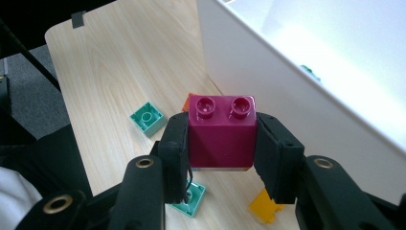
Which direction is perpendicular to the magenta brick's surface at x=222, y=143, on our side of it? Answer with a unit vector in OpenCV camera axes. [-0.04, 0.33, -0.94]
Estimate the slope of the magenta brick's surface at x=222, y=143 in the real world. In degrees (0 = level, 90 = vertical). 48 degrees
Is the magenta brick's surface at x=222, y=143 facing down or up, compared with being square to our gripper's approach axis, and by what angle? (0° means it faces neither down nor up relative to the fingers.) down by 1 degree
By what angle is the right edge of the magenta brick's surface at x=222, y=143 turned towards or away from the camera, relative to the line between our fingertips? towards the camera by 2 degrees
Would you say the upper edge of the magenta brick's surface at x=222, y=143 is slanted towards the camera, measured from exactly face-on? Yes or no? yes
